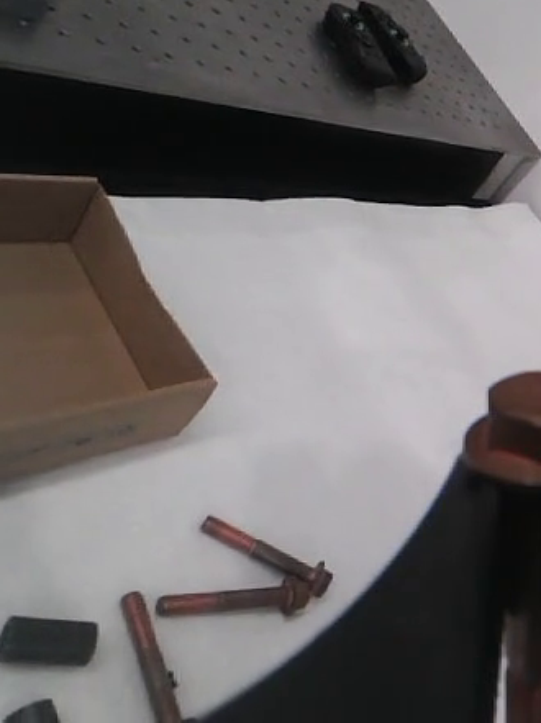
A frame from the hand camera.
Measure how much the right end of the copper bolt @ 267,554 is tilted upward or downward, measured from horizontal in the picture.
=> Downward by 26°.
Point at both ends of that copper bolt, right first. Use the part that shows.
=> 329,584 and 203,522
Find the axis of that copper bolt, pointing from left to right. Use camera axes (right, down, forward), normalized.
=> [0.86, 0.50, -0.01]
